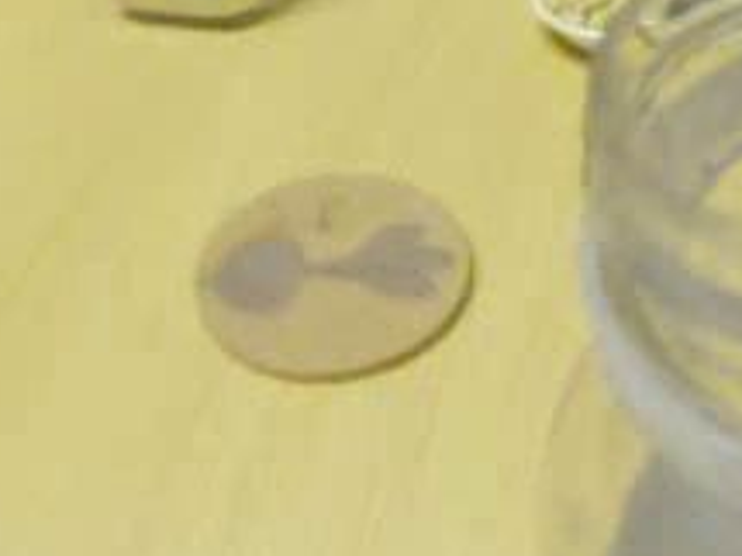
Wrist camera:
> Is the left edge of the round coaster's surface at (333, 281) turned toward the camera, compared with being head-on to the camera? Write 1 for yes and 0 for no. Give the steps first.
Normal (right, down, forward): [-0.17, -0.65, -0.74]
Result: 0
